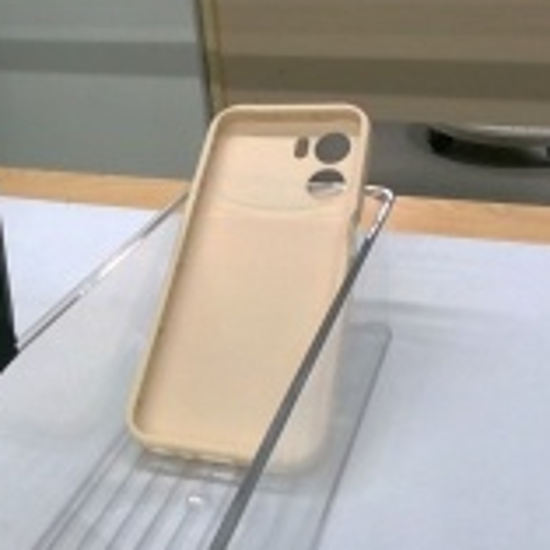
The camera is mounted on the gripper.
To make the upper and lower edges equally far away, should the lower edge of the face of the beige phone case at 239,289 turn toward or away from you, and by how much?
turn it 27 degrees away from me

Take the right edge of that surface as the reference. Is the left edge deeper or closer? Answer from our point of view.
deeper

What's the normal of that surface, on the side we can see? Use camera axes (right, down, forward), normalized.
[-0.20, -0.46, -0.86]

